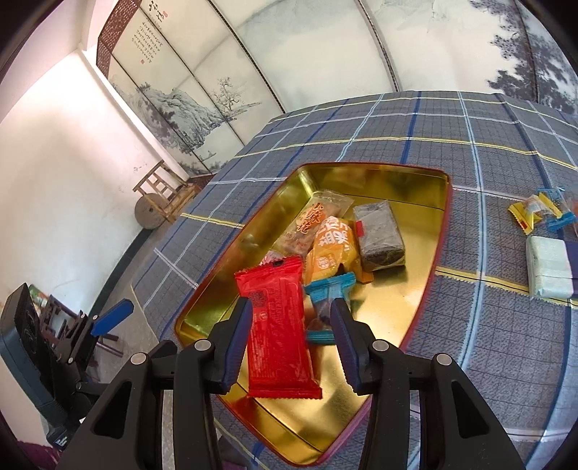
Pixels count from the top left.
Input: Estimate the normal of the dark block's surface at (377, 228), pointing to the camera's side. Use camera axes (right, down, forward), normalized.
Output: (-0.43, -0.64, -0.64)
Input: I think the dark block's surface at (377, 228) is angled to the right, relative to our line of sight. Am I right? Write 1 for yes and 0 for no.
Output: 0
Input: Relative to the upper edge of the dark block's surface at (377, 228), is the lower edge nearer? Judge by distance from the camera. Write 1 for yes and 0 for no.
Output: 1
